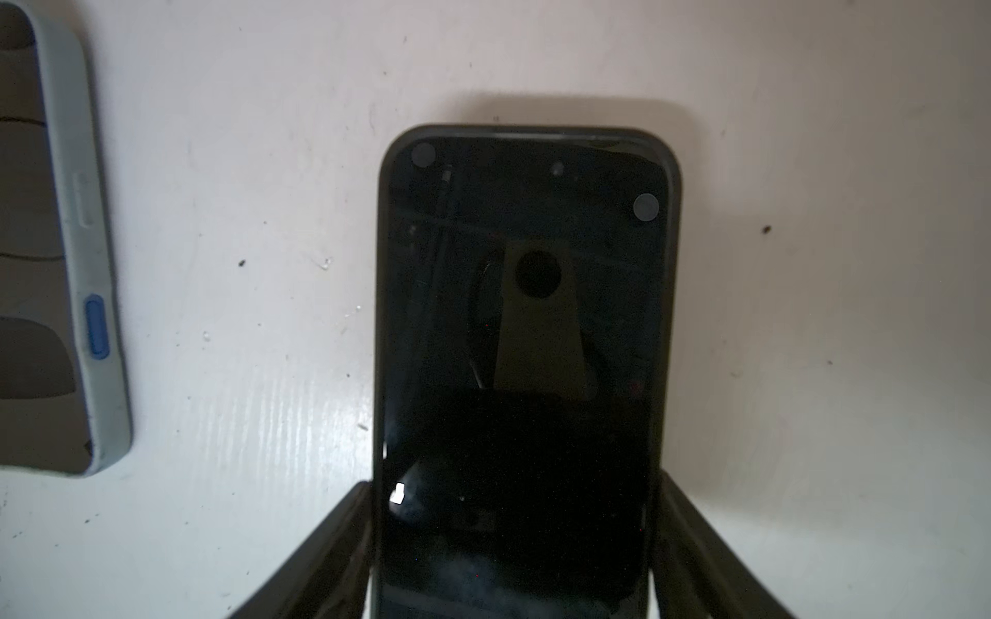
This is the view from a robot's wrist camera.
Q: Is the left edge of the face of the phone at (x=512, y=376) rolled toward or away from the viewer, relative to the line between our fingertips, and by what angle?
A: Away by 5°.
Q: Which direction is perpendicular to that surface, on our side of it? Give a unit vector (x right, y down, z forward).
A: (-0.12, 0.06, -0.99)
